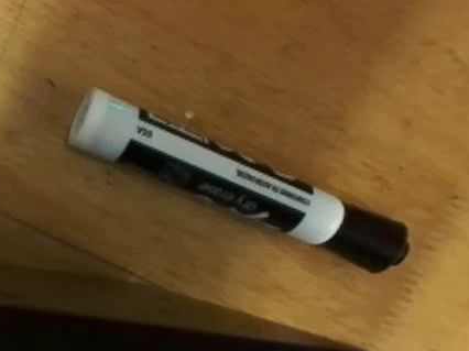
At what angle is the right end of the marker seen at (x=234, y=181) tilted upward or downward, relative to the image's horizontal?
Down by 24°.

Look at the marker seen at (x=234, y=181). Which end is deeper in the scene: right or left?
Right.

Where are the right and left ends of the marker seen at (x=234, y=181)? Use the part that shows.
(x=404, y=257) and (x=77, y=111)

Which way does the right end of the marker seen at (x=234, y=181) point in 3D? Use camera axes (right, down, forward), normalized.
x=0.82, y=0.41, z=0.40

